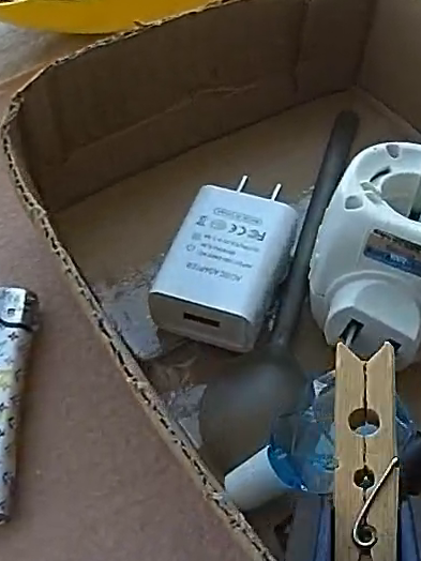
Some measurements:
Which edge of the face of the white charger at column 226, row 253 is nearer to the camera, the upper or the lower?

The lower edge

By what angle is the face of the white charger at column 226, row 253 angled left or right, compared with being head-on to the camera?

Left by 1°

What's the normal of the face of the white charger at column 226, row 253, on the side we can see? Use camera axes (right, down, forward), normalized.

[-0.04, -0.56, -0.83]

